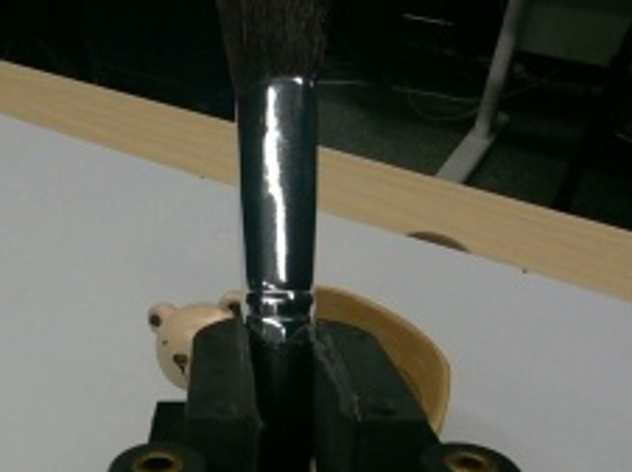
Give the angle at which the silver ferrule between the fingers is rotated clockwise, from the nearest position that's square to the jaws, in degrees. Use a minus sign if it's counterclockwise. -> -2
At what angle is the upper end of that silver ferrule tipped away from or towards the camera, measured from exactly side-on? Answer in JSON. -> {"direction": "away", "degrees": 7}
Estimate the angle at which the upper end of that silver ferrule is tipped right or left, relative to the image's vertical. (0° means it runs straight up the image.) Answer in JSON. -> {"direction": "left", "degrees": 1}
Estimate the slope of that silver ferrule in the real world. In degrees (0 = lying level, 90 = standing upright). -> 47 deg
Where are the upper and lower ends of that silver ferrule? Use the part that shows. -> (277, 79) and (282, 342)
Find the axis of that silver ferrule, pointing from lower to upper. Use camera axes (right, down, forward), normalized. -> [-0.03, -1.00, 0.08]
